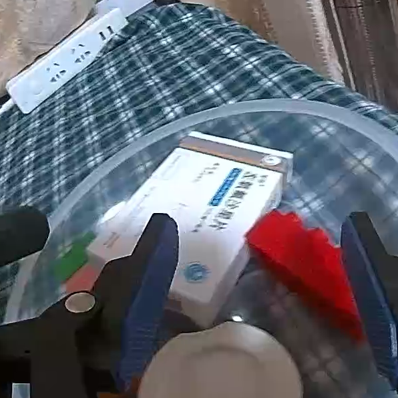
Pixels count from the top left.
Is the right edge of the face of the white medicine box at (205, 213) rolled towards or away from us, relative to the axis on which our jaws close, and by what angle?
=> 2 degrees towards us
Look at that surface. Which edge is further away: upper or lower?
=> The upper edge
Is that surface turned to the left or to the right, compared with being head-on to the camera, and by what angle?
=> 9 degrees to the left
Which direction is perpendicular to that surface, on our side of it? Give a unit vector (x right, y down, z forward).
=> [-0.13, -0.70, -0.70]
